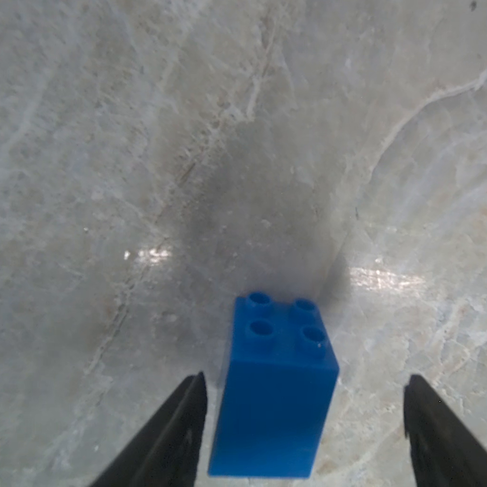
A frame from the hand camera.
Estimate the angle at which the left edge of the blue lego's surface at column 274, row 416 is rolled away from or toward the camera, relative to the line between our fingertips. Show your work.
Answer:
Normal (right, down, forward): (-0.06, 0.34, -0.94)
Line between the fingertips: (0.98, 0.00, -0.18)
Result: Toward by 6 deg.
